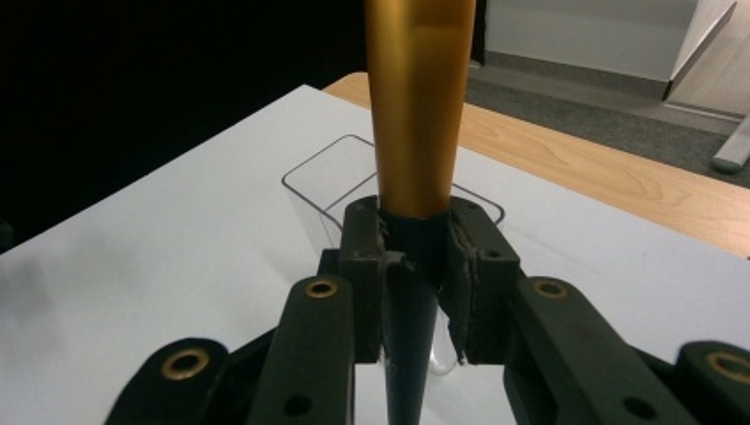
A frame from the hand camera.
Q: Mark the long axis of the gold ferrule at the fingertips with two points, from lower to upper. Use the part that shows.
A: x=413, y=217 and x=422, y=0
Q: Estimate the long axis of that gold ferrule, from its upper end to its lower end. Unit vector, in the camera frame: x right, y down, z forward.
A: x=0.02, y=0.83, z=0.56
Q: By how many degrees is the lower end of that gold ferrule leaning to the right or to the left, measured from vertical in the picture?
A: Left by 2°
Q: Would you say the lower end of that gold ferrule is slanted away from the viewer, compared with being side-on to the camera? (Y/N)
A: Y
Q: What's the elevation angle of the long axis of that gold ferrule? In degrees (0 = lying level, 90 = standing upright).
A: 76°
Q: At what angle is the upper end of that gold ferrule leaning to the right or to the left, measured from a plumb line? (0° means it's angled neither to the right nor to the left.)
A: Right by 9°
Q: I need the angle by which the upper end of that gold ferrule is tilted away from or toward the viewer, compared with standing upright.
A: Away by 11°
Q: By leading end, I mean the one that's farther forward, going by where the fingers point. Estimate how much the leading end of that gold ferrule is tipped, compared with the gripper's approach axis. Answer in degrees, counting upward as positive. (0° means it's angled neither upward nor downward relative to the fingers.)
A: -73
